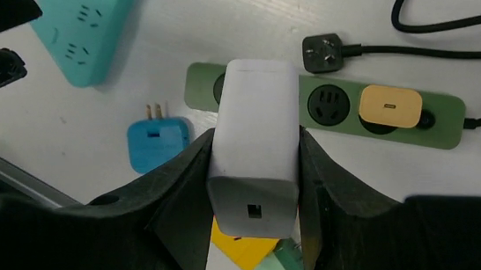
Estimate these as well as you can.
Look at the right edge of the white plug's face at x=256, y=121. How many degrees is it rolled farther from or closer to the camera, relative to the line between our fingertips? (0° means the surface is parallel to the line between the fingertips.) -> 1 degree farther
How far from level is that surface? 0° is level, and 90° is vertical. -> 47 degrees
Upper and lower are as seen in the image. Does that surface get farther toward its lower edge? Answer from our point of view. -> no
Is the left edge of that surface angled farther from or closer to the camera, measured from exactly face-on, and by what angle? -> 1 degree farther
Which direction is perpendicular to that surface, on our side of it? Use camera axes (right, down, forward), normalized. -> x=-0.05, y=-0.56, z=-0.83
